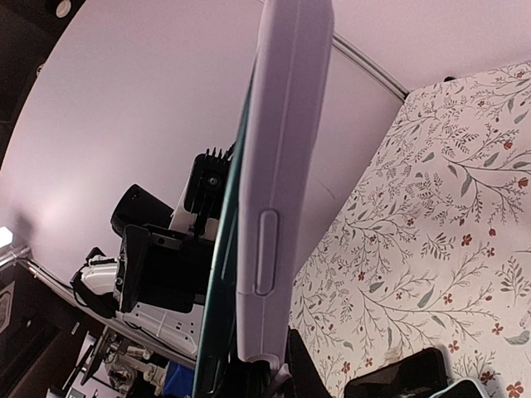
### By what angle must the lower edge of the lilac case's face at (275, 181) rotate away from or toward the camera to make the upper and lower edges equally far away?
Turn it toward the camera by 15 deg.

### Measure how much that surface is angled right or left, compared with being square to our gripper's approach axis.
Right by 5 deg.

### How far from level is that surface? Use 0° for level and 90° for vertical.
87 deg.

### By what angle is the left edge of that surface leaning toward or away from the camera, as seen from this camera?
Toward by 7 deg.

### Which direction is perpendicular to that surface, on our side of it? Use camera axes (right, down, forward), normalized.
x=0.08, y=0.31, z=-0.95

